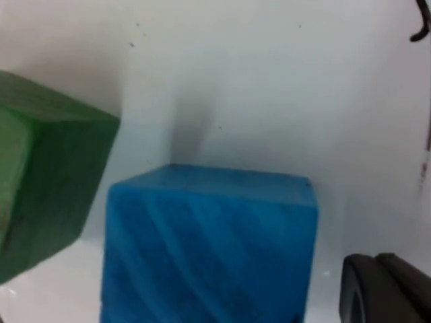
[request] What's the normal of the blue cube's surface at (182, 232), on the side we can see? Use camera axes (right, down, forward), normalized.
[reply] (-0.18, 0.06, -0.98)
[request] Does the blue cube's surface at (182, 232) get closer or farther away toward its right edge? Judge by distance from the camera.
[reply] closer
